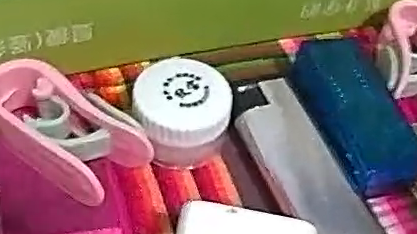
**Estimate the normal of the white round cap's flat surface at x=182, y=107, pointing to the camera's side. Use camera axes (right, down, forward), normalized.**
(0.12, -0.64, -0.76)

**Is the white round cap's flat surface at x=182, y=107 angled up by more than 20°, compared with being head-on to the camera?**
yes

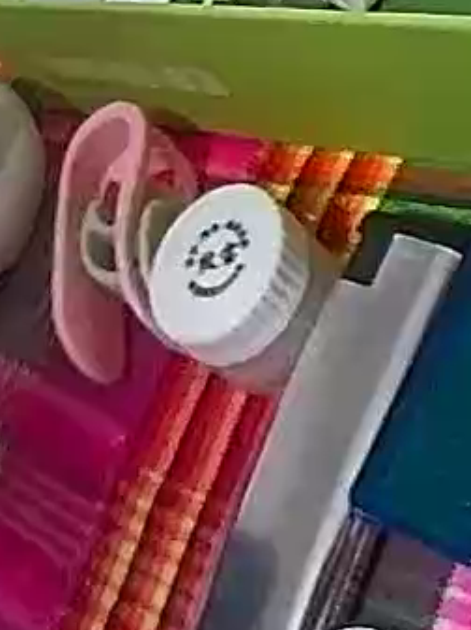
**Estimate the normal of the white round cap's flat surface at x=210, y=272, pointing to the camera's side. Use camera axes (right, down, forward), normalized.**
(-0.60, -0.41, -0.69)

